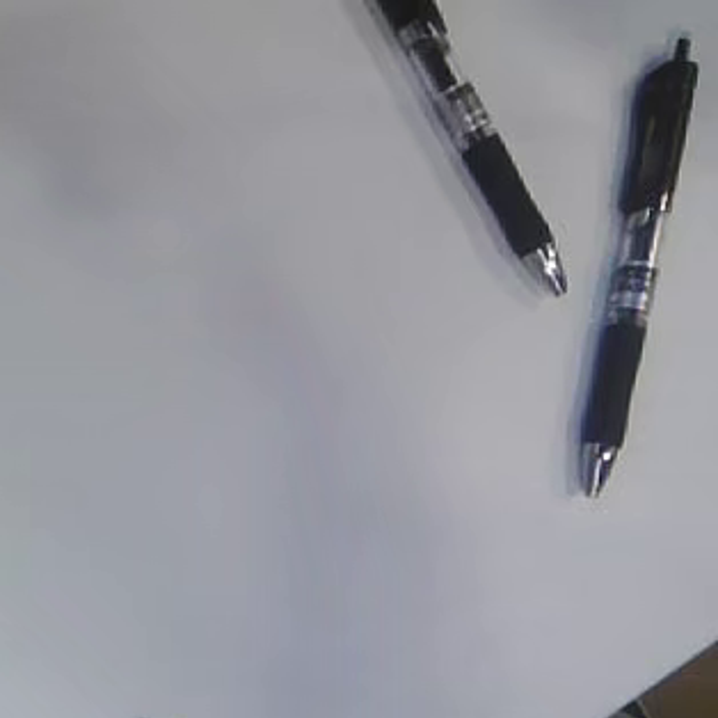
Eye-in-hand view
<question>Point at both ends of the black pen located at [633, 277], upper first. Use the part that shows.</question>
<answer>[675, 37] and [592, 497]</answer>
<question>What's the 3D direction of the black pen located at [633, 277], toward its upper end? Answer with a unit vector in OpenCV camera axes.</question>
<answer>(0.16, -0.96, 0.23)</answer>
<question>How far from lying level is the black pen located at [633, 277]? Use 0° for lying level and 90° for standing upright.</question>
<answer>0°</answer>
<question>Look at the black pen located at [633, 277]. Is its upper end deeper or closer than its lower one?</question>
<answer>deeper</answer>
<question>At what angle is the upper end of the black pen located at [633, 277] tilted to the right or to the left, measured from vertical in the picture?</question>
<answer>right by 10°</answer>
